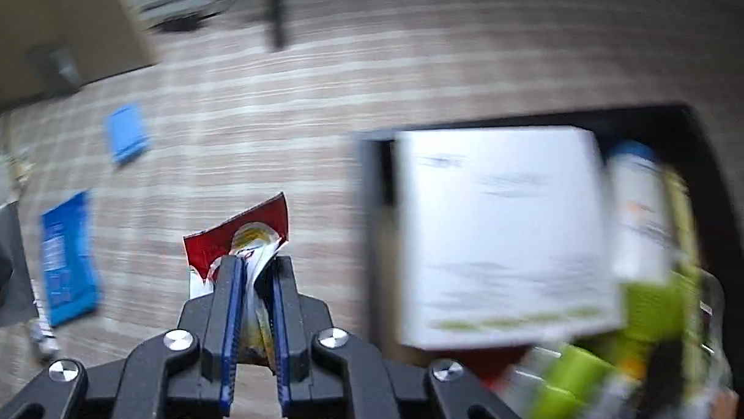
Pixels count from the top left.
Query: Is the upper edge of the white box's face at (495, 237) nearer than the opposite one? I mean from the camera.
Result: No
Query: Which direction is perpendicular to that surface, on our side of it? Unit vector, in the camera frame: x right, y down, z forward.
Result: (-0.05, -0.42, -0.90)
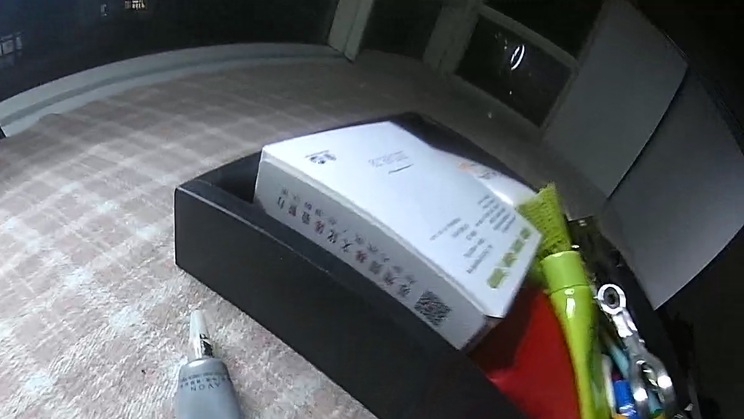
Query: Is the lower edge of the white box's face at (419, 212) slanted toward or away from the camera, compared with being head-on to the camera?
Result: Toward
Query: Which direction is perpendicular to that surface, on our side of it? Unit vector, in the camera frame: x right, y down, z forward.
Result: (0.37, -0.79, -0.50)
